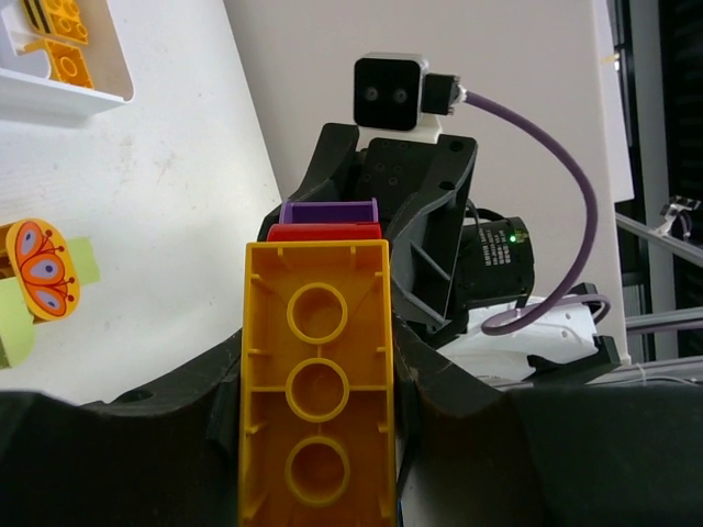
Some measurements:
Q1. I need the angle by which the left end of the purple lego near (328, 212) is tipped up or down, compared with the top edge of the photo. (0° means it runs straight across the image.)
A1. 1° down

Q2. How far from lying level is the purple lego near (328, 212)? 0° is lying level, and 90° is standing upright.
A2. 78°

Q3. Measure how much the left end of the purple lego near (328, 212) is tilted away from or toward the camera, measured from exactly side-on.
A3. 11° away

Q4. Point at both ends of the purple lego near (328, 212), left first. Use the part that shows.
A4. (279, 213) and (377, 211)

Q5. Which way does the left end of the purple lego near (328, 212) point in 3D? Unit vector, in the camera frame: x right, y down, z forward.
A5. [-0.99, 0.00, 0.15]

